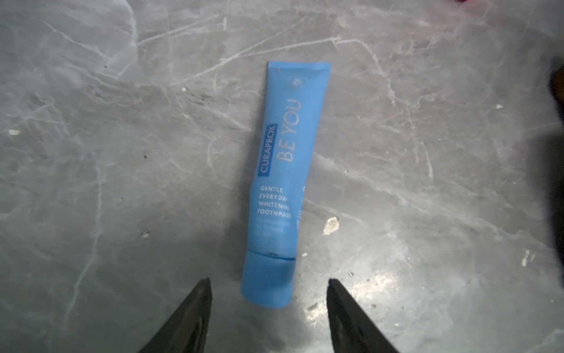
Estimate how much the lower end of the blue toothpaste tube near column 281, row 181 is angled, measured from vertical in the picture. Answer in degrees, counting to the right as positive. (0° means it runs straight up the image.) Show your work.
Ends: lower column 263, row 306; upper column 298, row 58
Result: -8
